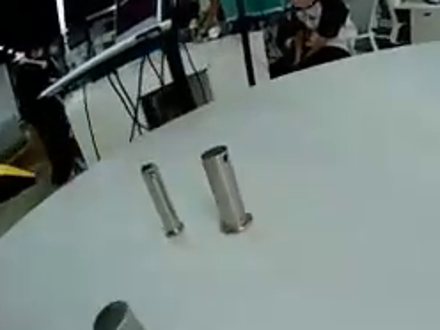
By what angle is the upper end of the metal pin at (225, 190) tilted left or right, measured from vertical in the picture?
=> left by 18°
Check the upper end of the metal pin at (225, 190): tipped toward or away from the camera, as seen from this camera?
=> toward
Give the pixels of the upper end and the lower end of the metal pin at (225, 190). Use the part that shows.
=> (212, 148) and (239, 232)
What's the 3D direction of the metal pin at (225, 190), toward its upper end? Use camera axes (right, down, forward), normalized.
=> x=-0.30, y=-0.88, z=-0.36
